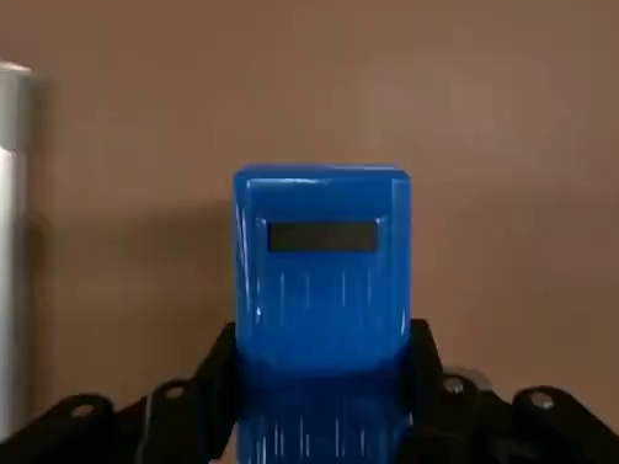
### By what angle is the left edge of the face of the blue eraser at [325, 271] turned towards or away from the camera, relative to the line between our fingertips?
Towards the camera by 3°.

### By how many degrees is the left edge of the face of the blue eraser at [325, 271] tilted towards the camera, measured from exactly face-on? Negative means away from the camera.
0

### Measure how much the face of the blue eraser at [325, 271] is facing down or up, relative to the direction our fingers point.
Up by 5°.

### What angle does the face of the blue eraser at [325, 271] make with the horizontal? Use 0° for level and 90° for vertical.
2°.

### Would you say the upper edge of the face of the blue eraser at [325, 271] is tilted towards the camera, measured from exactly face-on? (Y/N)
Y

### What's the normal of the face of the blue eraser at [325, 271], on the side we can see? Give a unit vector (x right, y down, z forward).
[-0.04, 0.16, -0.99]

